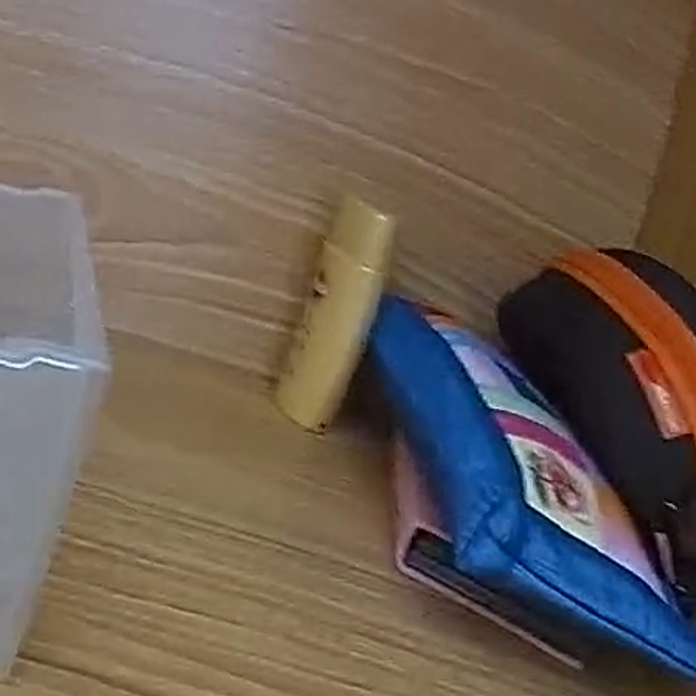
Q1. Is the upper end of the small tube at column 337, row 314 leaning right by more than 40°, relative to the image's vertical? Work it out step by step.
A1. Ends: upper column 371, row 200; lower column 299, row 428
Result: No

